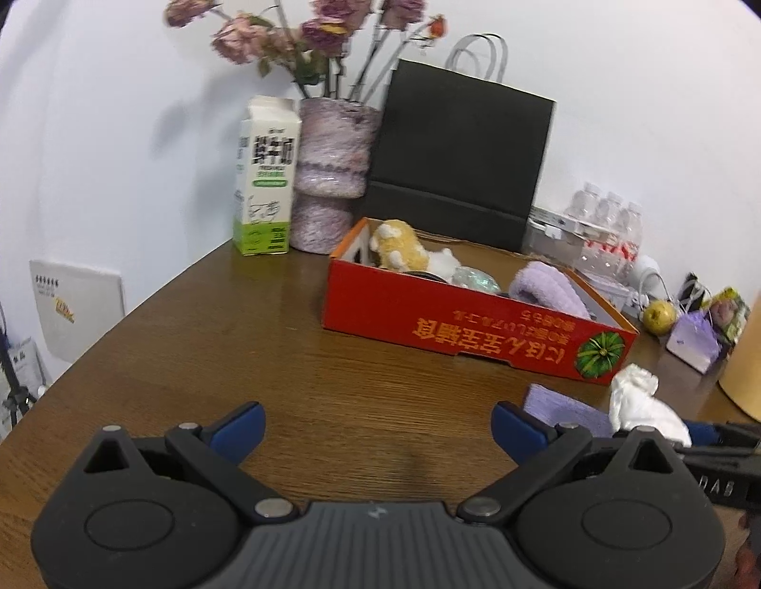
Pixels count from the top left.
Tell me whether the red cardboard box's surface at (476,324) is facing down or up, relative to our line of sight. Down.
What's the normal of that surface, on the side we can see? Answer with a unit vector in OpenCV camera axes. x=-0.11, y=0.40, z=-0.91
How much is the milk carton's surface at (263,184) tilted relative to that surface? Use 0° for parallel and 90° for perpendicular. 40°.
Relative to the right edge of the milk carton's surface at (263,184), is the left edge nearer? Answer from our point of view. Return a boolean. True
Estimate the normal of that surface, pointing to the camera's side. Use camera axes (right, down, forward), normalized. x=0.55, y=0.40, z=-0.73
